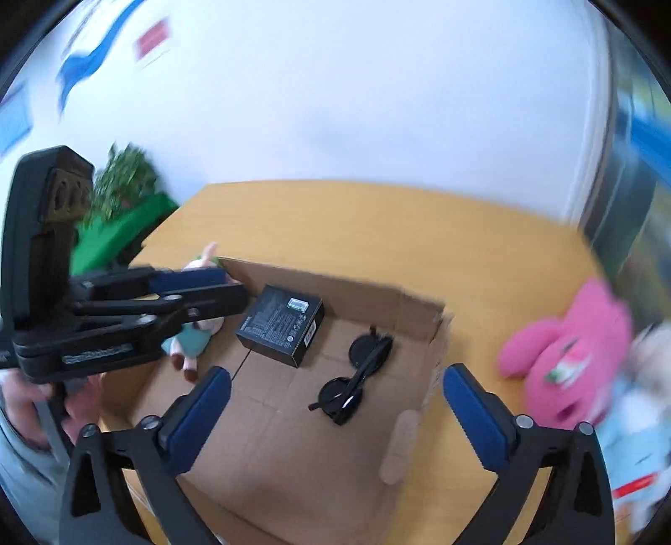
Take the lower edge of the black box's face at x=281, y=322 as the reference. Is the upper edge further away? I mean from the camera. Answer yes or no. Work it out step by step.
Normal (right, down, forward): (-0.08, -0.70, -0.71)
Result: Yes
